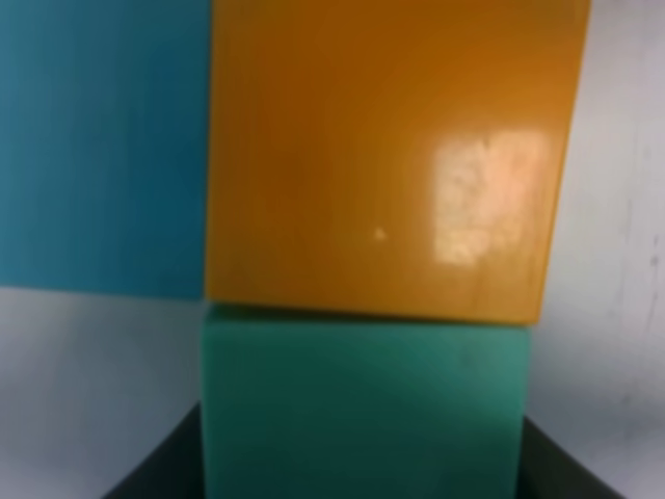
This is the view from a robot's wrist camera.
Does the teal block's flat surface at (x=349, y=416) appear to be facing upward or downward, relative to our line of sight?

Down

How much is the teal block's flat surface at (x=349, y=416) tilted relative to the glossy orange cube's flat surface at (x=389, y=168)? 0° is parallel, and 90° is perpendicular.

1 degree

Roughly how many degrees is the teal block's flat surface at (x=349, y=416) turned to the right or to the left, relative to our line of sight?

3 degrees right

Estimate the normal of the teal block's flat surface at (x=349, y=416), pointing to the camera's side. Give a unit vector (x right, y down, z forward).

[0.02, 0.22, -0.98]

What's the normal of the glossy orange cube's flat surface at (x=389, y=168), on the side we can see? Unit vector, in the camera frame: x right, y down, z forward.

[0.00, 0.21, -0.98]

